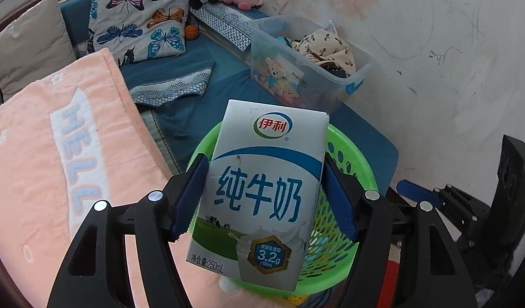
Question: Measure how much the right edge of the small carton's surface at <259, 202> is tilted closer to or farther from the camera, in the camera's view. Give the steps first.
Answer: Normal (right, down, forward): [-0.11, -0.32, -0.94]
Result: 7 deg closer to the camera

